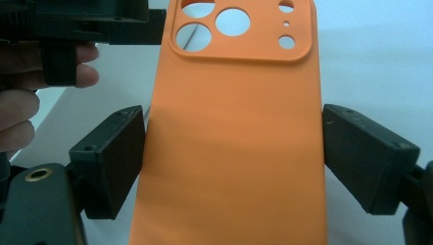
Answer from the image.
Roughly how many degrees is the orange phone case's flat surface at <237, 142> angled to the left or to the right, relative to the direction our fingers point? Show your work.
Normal (right, down, forward): (-0.06, -0.25, -0.97)
Fingers: (-0.01, -0.31, 0.95)
Result: Left by 5 degrees
